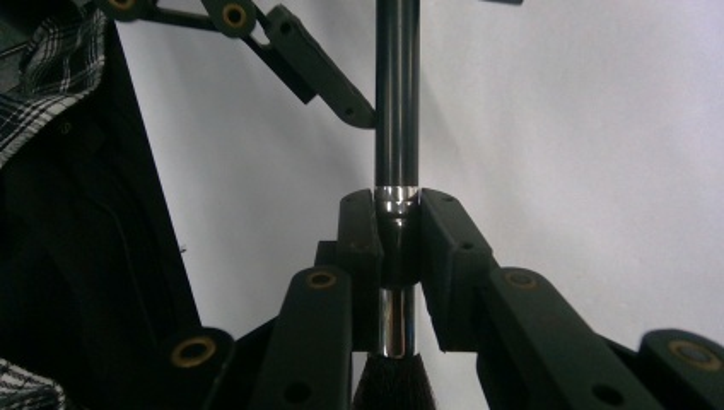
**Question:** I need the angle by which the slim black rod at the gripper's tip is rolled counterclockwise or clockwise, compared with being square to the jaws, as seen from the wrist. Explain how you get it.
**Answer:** Ends: upper [396, 0]; lower [397, 185]
Axis, lower to upper (right, down, forward): [-0.01, -1.00, -0.05]
Fingers: [-0.01, -0.31, 0.95]
Result: Counterclockwise by 1°

